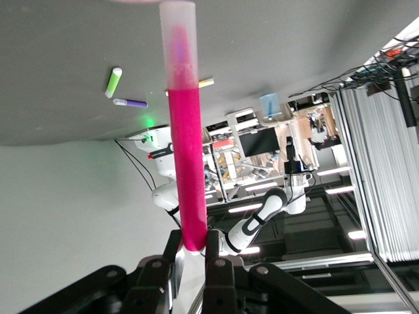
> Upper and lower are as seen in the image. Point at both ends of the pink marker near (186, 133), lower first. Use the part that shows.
(196, 252) and (175, 0)
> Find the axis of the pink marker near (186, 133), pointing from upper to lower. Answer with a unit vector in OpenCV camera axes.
x=0.04, y=0.91, z=0.41
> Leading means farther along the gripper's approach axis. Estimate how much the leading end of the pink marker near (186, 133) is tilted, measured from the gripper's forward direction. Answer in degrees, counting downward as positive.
70
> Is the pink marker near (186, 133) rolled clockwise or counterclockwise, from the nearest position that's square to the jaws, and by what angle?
1 degree CCW
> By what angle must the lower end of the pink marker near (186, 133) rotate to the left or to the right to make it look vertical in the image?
Turn it 5 degrees left
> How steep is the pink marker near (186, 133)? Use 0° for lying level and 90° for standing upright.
64 degrees
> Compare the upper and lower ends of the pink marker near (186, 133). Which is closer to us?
Upper
